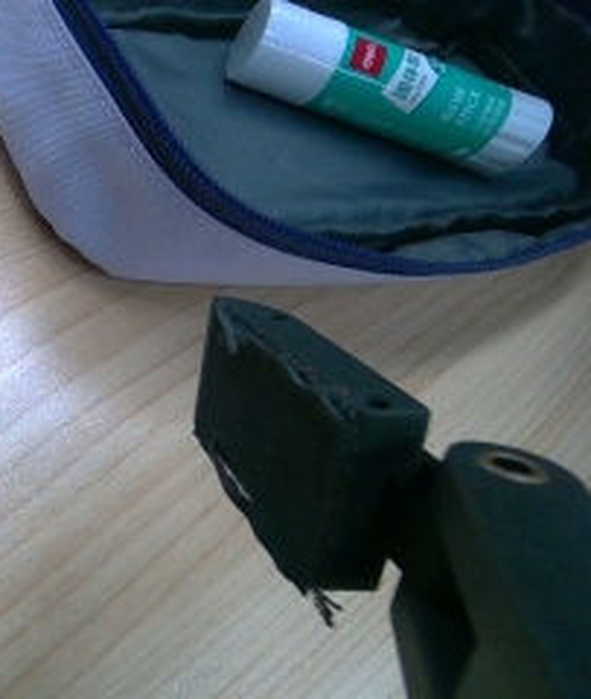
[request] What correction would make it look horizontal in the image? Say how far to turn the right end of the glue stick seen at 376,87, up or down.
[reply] Turn it 20° up
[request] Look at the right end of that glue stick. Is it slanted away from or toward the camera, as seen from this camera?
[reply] Away
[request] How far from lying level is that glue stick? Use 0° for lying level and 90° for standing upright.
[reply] 1°
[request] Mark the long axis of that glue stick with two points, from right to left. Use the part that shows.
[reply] 538,145 and 237,37
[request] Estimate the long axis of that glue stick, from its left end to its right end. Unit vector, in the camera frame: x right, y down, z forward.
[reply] [0.82, 0.29, 0.50]
